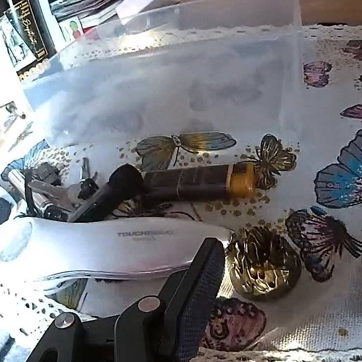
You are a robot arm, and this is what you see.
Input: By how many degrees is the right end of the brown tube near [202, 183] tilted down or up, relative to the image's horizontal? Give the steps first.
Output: Ends: right [263, 177]; left [141, 190]
Result: up by 6 degrees
